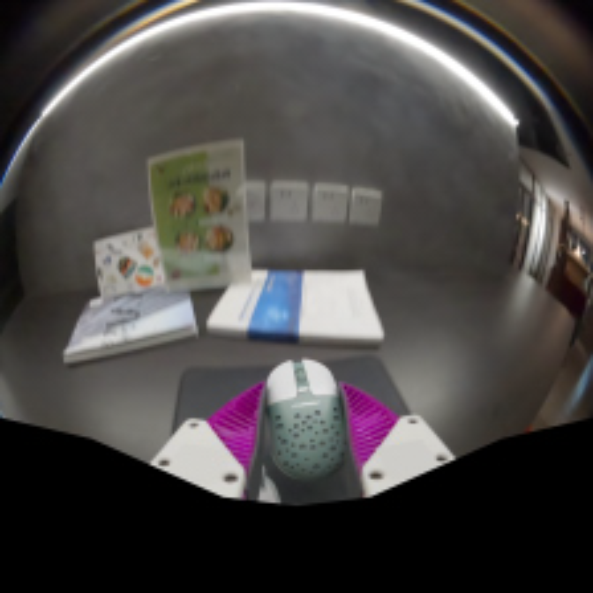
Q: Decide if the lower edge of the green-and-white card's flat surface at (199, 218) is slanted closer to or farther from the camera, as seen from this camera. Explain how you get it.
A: Normal (right, down, forward): [0.16, 0.49, -0.86]
Result: farther
